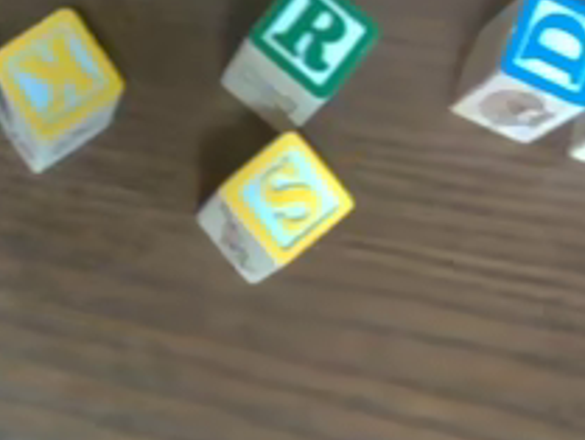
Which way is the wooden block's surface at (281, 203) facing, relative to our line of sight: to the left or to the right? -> Right.
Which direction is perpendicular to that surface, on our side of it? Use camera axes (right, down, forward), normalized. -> (0.31, -0.23, -0.92)
